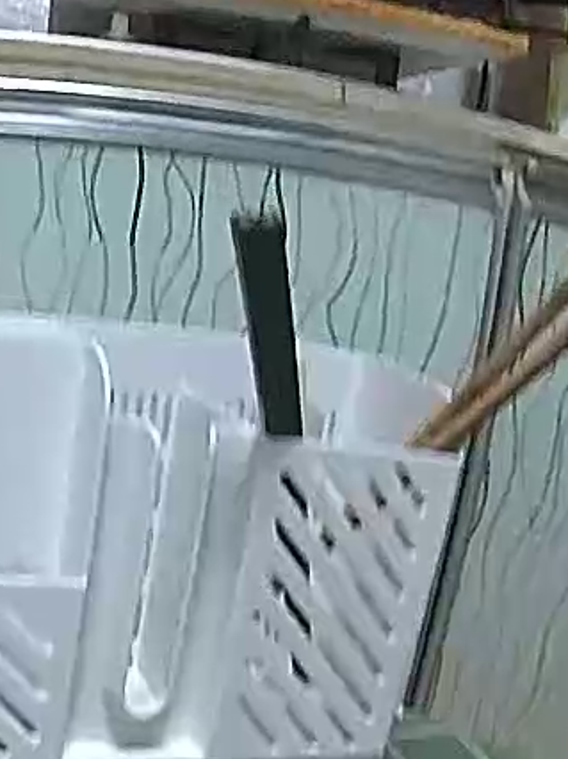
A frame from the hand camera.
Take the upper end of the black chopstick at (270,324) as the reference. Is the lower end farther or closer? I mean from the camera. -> Farther.
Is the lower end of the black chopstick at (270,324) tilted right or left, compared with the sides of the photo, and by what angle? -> Right by 7°.
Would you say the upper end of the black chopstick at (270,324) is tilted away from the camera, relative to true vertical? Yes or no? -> No.
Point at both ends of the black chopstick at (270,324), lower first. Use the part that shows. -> (282,438) and (254,210)
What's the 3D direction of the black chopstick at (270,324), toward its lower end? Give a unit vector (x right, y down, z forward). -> x=0.06, y=0.73, z=0.68
